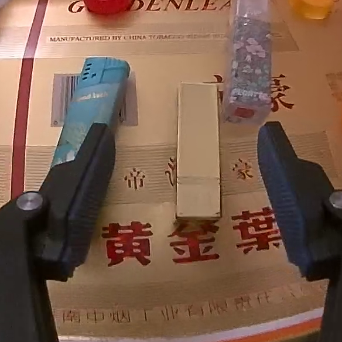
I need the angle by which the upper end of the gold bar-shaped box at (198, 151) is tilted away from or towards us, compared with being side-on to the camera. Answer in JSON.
{"direction": "away", "degrees": 19}
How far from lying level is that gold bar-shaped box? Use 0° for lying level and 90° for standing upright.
3°
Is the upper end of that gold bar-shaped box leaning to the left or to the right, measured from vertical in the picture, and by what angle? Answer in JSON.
{"direction": "right", "degrees": 1}
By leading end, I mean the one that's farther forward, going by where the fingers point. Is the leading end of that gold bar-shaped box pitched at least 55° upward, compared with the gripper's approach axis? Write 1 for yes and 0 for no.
0
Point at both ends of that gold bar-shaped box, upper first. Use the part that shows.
(199, 82) and (197, 219)
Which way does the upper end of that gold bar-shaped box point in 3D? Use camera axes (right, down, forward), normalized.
x=0.05, y=-0.96, z=0.26
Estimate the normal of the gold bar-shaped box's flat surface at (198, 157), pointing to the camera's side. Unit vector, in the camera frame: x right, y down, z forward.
x=0.06, y=-0.26, z=-0.96
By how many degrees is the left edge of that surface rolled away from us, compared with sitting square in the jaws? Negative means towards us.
-5
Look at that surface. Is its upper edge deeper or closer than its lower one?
Deeper
